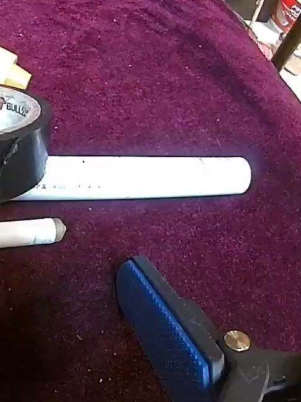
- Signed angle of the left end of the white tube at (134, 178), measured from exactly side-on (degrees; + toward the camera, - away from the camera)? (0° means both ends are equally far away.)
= 26
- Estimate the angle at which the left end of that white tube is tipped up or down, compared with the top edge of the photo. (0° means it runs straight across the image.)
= Down by 1 degree.
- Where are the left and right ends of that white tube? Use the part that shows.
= (15, 179) and (251, 175)
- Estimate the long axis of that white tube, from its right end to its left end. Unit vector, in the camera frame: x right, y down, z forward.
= [-0.90, 0.02, -0.44]
